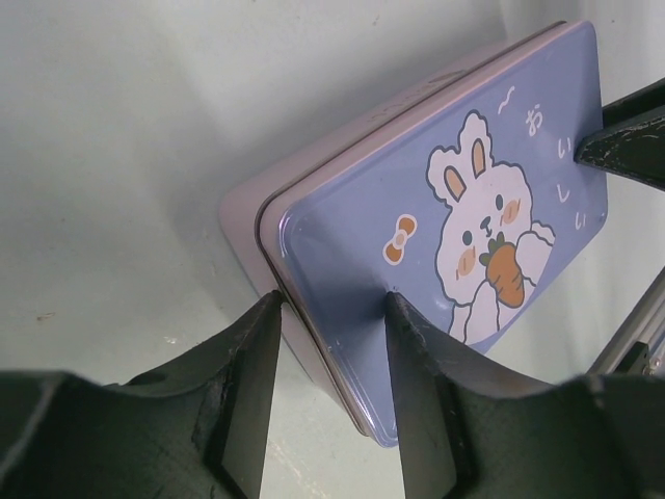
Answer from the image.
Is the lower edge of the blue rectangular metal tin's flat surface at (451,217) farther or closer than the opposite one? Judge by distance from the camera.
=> farther
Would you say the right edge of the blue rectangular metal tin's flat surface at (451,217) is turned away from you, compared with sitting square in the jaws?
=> yes
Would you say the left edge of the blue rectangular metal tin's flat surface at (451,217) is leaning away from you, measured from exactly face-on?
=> no
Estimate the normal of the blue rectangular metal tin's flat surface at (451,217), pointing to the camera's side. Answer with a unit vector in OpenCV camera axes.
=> [0.55, 0.17, -0.82]
